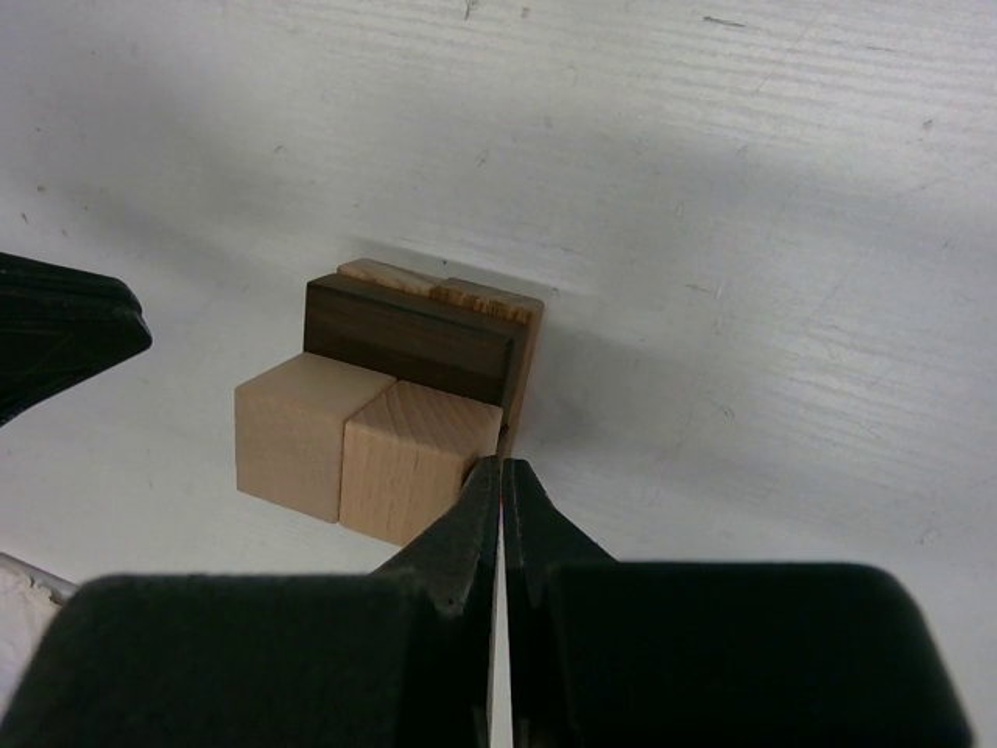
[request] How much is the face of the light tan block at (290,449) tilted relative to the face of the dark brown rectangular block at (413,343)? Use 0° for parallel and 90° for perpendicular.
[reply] 4°
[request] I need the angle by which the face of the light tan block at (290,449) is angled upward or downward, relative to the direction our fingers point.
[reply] 32° upward
